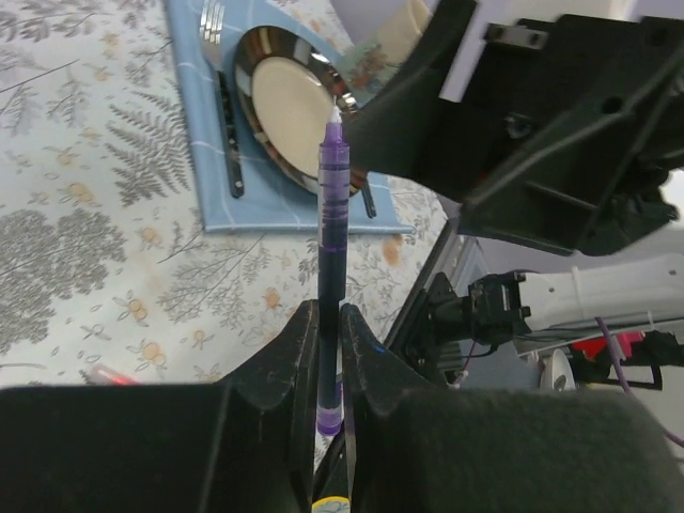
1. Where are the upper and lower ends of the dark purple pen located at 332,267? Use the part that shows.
338,101 and 326,435
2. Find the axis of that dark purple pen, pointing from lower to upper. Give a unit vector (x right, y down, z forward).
(0.04, -0.95, -0.32)
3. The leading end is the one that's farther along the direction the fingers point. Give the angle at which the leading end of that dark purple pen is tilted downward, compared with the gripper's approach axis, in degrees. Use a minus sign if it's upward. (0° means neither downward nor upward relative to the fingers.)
-59
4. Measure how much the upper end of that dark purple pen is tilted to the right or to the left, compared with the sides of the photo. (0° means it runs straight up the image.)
Right by 2°.
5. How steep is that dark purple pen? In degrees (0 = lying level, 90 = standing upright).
28°.
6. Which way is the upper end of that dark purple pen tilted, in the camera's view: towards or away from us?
Towards.
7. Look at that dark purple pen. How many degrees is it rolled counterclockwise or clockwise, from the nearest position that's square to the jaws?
CW by 2°.
